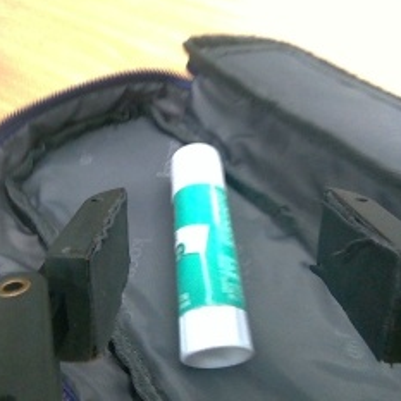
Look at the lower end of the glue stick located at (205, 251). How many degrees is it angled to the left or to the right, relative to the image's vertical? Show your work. Ends: lower (215, 368); upper (195, 143)
Result: 5 degrees to the right
